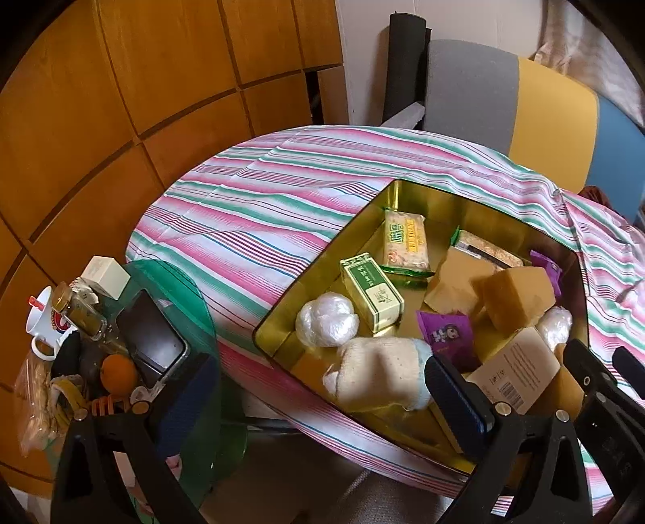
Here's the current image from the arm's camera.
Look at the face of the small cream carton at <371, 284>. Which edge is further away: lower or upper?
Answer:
upper
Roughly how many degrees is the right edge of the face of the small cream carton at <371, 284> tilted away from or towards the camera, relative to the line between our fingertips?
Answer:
towards by 9°
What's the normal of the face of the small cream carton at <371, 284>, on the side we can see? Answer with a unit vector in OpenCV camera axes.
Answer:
[-0.14, -0.71, -0.69]
